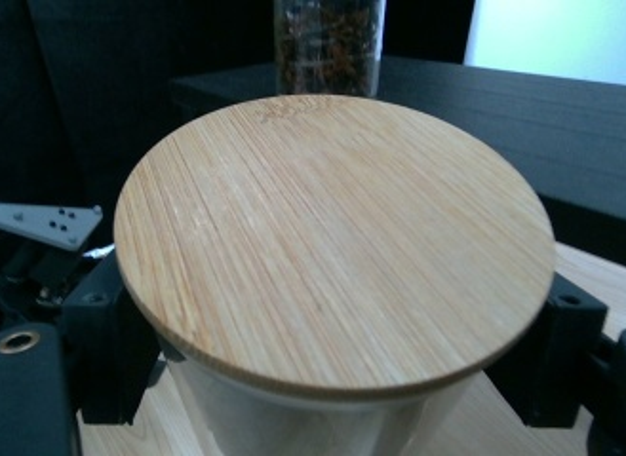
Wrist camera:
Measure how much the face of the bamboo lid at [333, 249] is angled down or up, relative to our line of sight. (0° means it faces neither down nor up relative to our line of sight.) Up by 44°
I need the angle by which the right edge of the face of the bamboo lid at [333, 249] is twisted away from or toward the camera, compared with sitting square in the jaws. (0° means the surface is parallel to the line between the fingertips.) Toward by 1°
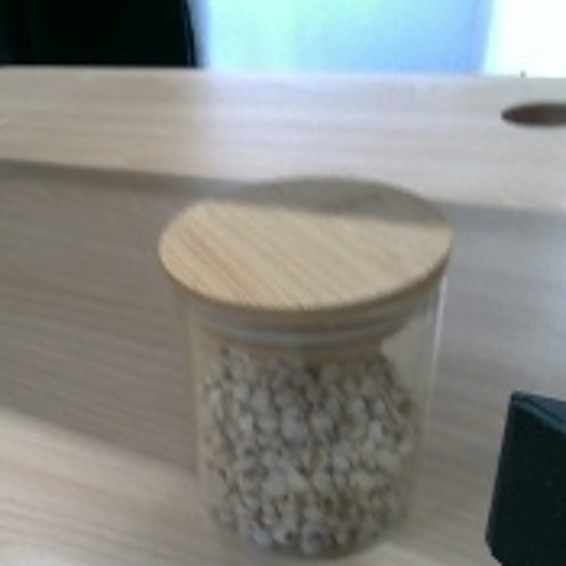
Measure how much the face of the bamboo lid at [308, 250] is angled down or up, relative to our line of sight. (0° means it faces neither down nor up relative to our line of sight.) Up by 63°
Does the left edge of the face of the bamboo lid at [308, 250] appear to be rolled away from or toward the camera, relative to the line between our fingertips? Away
